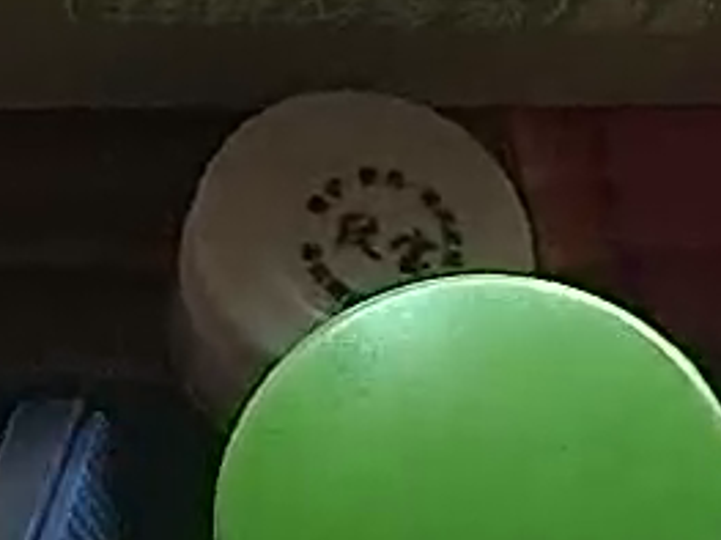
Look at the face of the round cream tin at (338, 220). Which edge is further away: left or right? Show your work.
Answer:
Normal (right, down, forward): x=0.19, y=-0.46, z=-0.87
Result: Right
